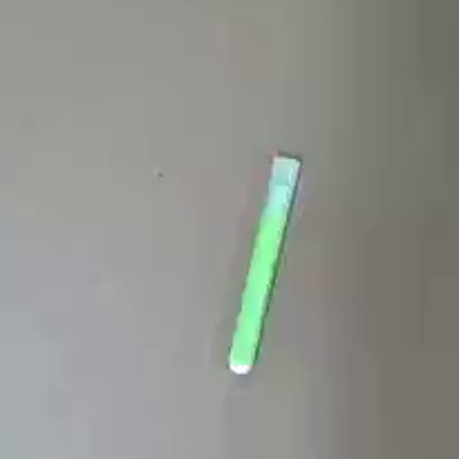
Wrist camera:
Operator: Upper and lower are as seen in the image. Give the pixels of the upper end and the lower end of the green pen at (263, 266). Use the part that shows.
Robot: (290, 155) and (238, 373)
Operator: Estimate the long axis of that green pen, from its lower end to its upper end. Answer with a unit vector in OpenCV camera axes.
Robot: (0.22, -0.97, -0.01)
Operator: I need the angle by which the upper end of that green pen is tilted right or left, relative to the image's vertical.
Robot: right by 13 degrees
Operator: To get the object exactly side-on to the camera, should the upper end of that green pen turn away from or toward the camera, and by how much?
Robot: turn it away from the camera by 2 degrees
